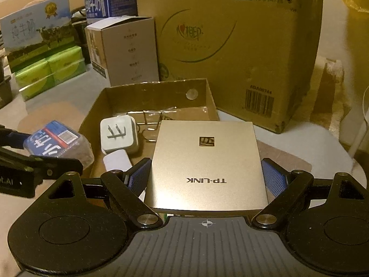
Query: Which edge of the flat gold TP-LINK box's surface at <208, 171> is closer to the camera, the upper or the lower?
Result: lower
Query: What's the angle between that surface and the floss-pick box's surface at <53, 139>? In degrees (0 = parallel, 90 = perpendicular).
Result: 10°
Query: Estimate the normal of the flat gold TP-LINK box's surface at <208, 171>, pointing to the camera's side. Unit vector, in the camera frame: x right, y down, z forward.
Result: [-0.06, -0.66, -0.75]
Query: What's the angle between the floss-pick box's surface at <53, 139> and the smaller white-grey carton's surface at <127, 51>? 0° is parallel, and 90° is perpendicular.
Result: 89°
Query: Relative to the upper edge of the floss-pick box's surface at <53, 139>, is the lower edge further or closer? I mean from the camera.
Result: closer
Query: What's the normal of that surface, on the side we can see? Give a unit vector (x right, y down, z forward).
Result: [-0.06, -0.78, -0.63]
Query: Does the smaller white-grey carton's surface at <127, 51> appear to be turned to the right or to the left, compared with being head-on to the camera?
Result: right
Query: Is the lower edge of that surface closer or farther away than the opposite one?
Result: farther away
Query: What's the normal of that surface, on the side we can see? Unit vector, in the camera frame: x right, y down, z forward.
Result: [0.66, 0.45, -0.60]
